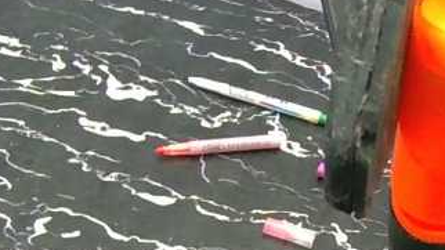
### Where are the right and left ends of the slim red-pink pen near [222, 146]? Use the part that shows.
[286, 141] and [155, 151]

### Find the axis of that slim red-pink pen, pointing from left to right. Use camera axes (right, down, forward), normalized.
(0.98, -0.09, 0.19)

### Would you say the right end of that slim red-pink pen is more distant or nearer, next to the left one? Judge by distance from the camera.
More distant

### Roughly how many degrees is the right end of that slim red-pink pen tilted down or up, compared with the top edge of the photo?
5 degrees up

